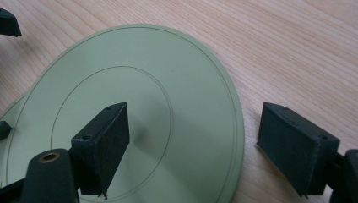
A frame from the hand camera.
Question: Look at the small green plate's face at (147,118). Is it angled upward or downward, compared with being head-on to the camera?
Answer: upward

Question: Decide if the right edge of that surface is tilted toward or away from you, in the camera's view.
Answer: toward me

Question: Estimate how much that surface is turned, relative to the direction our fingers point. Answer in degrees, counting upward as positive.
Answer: 36

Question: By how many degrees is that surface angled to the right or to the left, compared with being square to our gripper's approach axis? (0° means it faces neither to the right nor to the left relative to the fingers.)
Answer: 15 degrees to the left

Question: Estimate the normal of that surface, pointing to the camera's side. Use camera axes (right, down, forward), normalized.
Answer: [-0.20, -0.31, -0.93]

